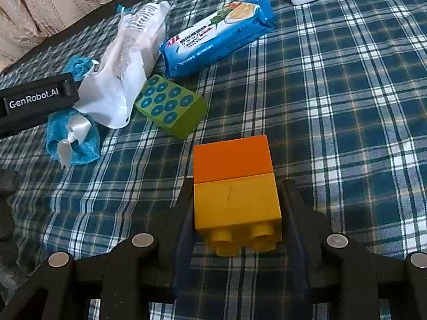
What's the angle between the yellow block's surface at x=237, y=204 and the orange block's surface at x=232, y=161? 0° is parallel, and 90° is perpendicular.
3°
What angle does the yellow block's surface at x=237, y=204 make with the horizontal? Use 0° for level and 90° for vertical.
12°
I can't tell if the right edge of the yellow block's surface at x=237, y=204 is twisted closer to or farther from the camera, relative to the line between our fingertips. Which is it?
closer
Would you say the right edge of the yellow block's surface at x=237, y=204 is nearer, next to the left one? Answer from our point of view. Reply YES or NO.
YES
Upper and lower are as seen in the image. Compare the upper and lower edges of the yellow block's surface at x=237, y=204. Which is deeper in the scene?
upper
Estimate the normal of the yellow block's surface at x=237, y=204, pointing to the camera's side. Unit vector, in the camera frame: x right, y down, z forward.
(-0.22, -0.46, -0.86)
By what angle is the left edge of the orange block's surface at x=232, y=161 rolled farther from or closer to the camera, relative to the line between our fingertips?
farther by 9°
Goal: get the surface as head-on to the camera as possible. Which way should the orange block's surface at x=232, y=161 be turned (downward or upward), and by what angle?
turn it down by 31°
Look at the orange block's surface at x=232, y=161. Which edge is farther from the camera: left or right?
left
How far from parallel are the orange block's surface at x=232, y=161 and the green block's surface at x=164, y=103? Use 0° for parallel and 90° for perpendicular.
11°
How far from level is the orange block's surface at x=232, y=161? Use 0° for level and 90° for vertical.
11°
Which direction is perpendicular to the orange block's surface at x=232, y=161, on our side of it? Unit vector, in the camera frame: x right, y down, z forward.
(-0.22, -0.51, -0.83)
